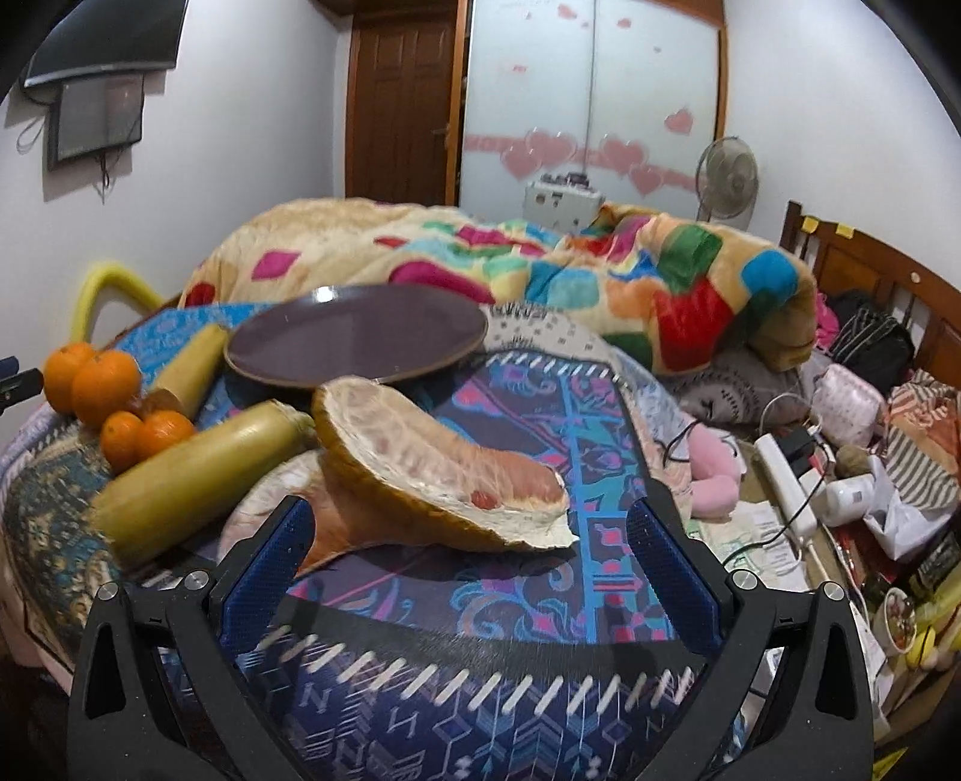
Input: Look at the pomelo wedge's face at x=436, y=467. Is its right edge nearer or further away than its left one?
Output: further away
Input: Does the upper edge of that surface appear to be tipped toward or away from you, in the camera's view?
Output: away from me
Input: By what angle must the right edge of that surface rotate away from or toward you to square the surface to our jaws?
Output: turn it toward me by 21 degrees
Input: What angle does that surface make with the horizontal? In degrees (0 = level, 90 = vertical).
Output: 17 degrees
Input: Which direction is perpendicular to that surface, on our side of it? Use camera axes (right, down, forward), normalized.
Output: [0.38, -0.74, -0.56]
